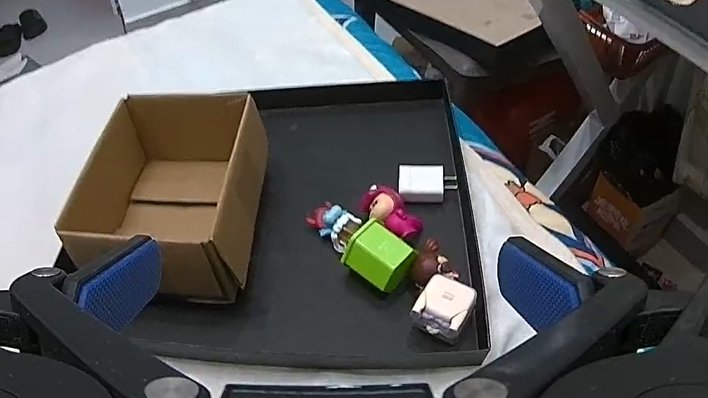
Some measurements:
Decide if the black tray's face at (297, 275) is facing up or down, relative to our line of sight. up
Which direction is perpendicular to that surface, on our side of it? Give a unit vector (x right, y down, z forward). (-0.07, -0.64, -0.76)
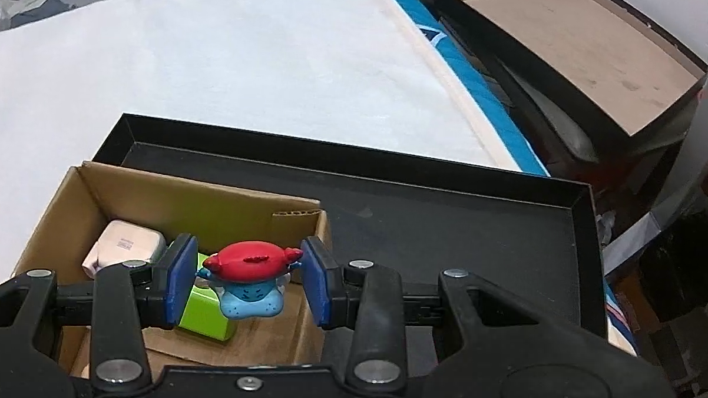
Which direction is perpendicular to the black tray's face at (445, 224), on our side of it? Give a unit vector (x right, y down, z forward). (0.10, -0.53, -0.84)
